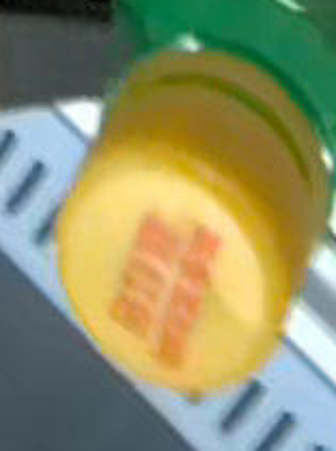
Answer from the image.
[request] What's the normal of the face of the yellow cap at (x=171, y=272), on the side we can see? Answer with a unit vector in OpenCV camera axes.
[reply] [-0.33, 0.55, -0.76]
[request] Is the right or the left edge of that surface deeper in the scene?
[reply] Left
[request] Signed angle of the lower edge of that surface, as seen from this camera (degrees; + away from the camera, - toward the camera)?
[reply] 37
